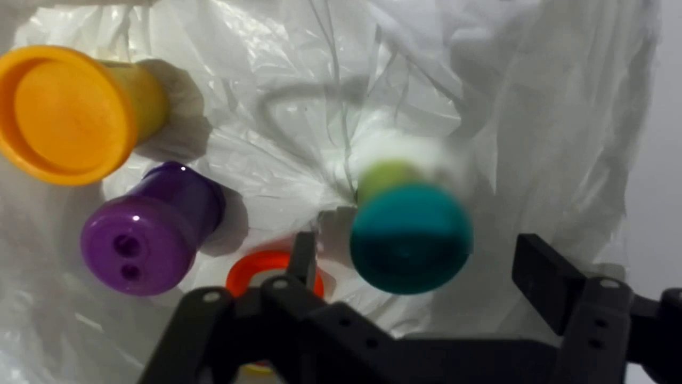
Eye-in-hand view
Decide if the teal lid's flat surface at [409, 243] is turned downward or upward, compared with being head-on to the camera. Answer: Downward.
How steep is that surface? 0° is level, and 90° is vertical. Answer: 3 degrees.
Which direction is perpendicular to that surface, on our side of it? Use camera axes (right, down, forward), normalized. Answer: [-0.05, 0.36, -0.93]
